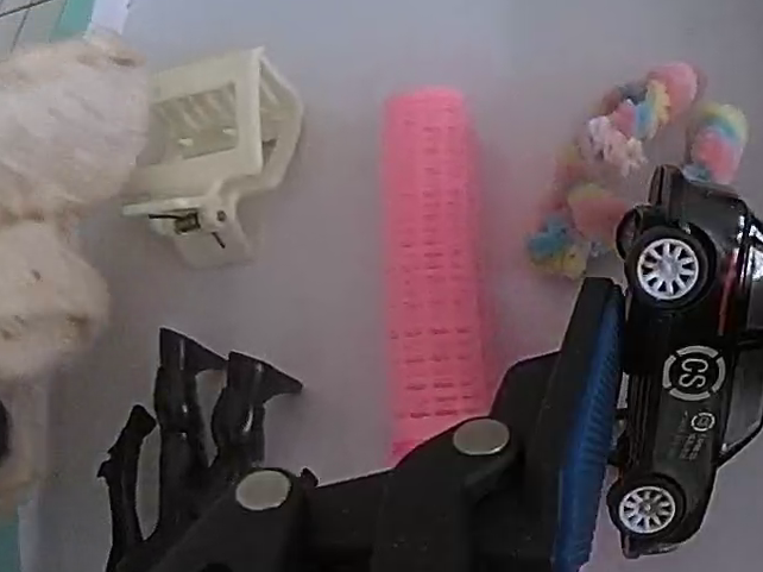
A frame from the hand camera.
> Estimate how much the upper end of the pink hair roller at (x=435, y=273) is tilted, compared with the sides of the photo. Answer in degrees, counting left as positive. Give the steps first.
Ends: upper (x=433, y=86); lower (x=449, y=458)
Result: 3
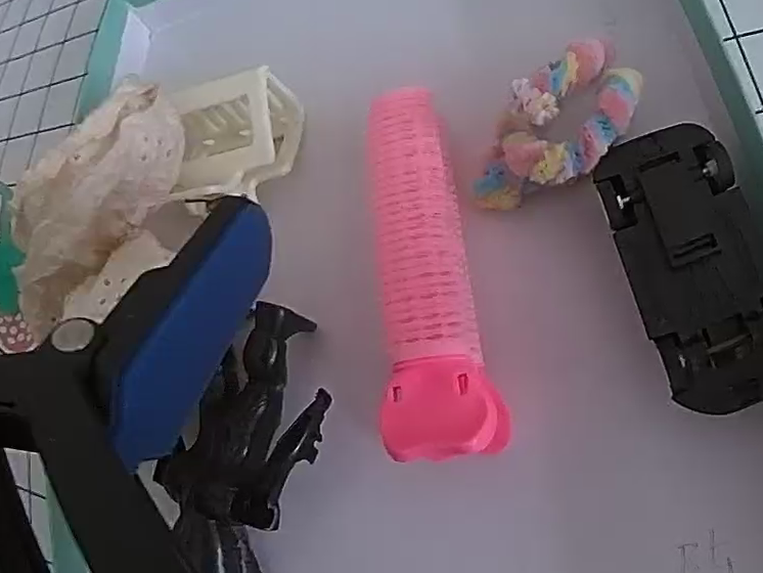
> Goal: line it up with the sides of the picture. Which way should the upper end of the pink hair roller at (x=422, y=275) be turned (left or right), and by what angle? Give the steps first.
Ends: upper (x=399, y=88); lower (x=454, y=458)
Result: Turn it right by 8°.
